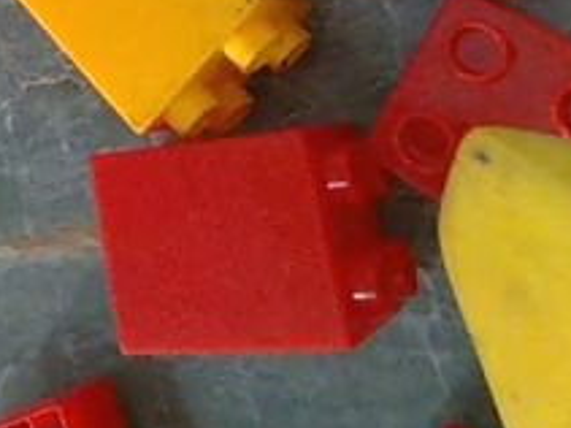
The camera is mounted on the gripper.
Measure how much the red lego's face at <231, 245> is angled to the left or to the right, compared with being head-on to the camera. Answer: 21 deg left
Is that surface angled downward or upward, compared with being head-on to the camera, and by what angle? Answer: 10 deg down
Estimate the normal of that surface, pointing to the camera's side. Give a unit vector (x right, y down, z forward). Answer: (-0.30, 0.14, -0.94)
